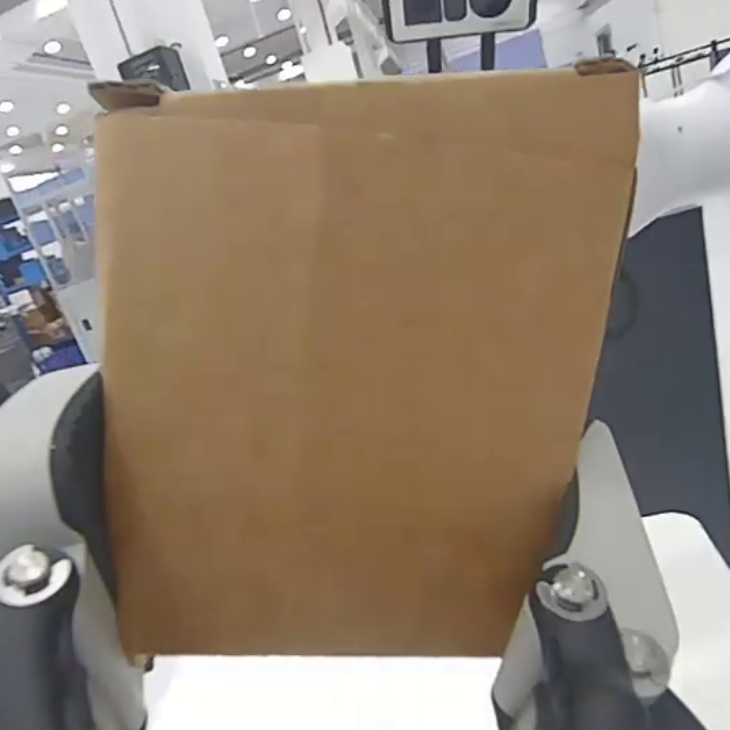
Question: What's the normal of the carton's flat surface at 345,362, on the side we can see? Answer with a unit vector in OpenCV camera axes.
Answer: (0.06, 0.17, -0.98)

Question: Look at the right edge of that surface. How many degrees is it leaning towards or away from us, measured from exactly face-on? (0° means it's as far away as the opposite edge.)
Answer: 2 degrees away from us

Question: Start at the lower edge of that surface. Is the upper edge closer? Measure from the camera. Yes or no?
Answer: yes

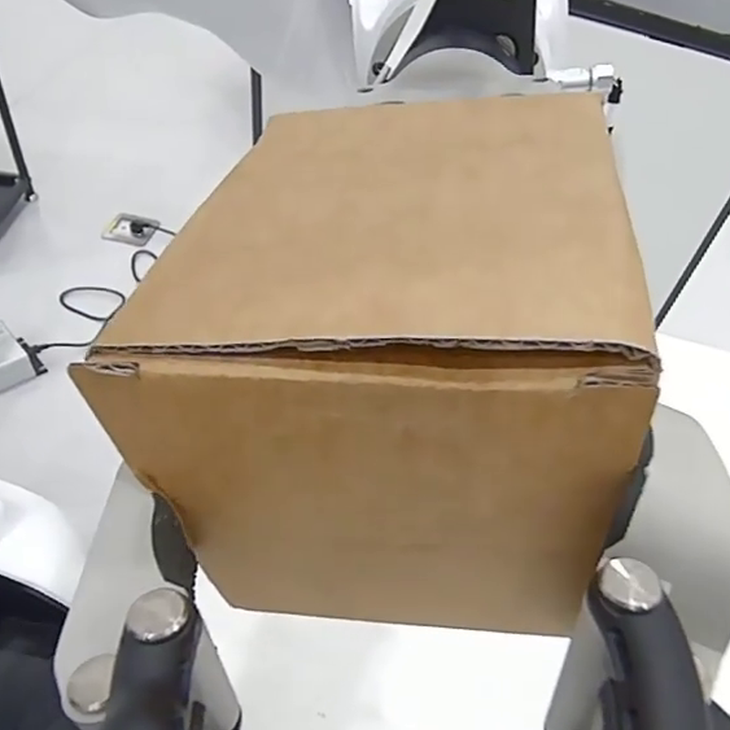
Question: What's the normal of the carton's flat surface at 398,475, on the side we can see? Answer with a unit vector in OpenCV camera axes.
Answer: (-0.18, 0.57, -0.80)

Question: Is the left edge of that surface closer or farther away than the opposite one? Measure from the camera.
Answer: farther away

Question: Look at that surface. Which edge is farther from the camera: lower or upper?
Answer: the lower edge

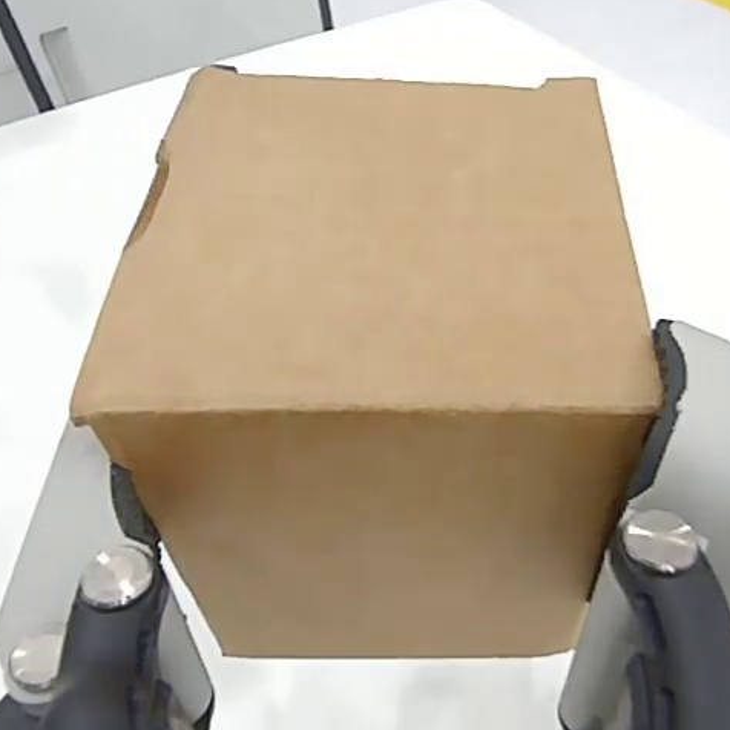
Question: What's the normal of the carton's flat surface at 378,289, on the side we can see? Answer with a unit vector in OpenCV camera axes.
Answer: (-0.08, -0.62, -0.78)

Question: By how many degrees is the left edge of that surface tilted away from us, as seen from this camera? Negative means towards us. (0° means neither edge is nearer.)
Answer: 5

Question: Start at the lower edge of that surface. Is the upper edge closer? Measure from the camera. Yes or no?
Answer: no

